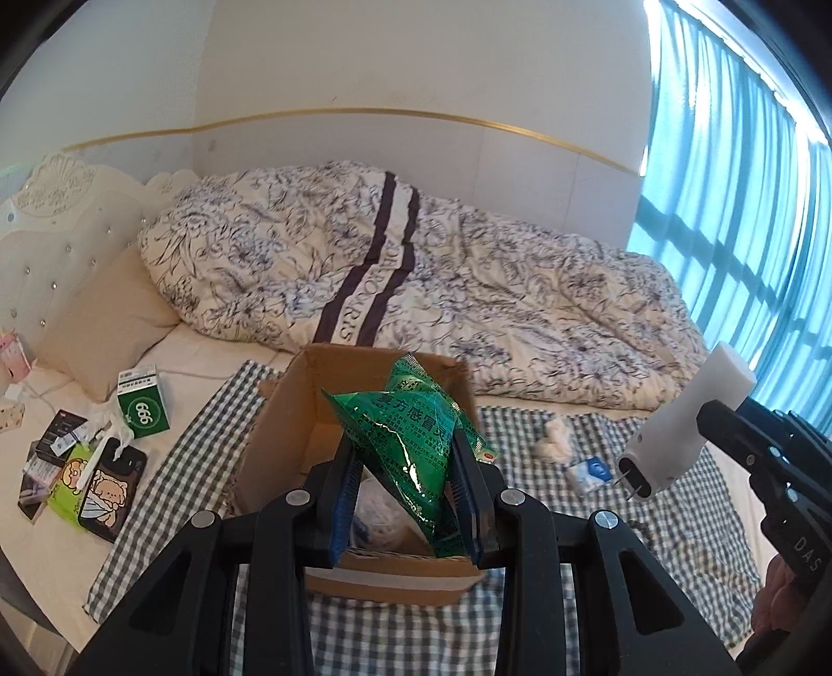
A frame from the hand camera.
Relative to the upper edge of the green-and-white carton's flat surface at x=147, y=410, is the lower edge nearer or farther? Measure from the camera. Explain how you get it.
Normal (right, down, forward): (0.69, 0.38, -0.61)
Result: farther
